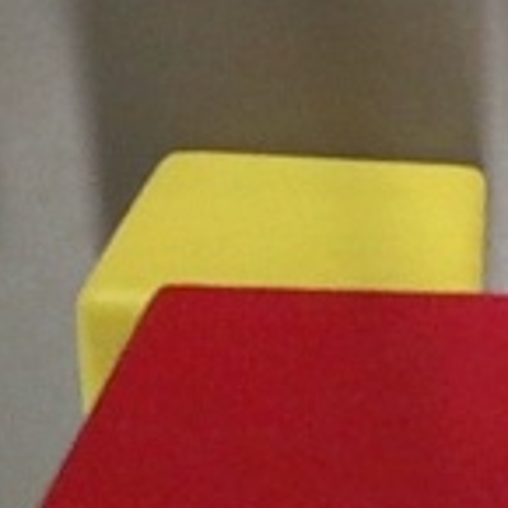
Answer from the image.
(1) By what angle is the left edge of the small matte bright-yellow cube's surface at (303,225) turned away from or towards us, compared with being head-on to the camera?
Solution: towards by 5 deg
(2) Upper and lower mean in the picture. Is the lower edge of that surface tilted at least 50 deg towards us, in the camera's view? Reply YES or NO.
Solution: YES
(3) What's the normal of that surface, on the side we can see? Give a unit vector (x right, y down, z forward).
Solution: [0.02, -0.90, -0.44]
